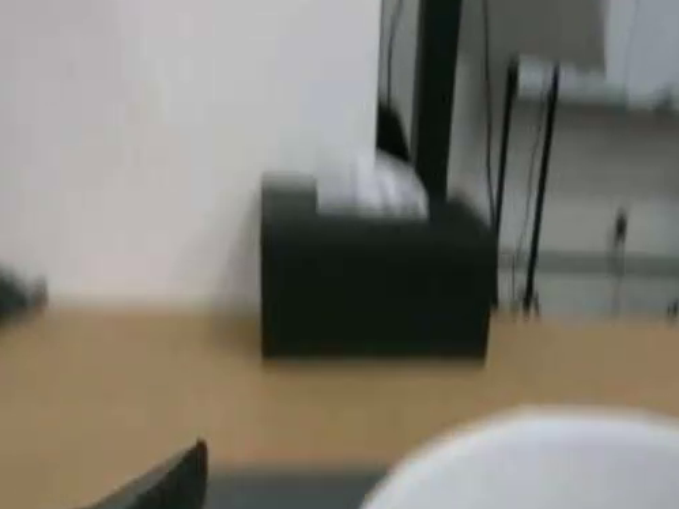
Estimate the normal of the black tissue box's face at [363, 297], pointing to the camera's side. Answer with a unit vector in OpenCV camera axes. [0.08, 0.29, -0.95]
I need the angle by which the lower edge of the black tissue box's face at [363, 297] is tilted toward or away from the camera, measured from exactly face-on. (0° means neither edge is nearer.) Away from the camera by 20 degrees.
